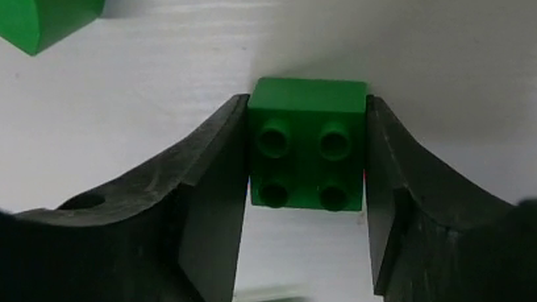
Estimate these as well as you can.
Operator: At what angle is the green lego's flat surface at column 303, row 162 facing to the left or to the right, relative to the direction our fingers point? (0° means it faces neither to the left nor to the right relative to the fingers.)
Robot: 3° left
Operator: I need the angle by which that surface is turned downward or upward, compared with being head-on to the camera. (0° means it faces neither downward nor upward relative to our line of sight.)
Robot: 29° down
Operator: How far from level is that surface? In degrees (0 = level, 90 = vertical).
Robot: 4°
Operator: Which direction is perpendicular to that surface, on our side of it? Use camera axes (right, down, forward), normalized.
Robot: (-0.16, 0.47, -0.87)
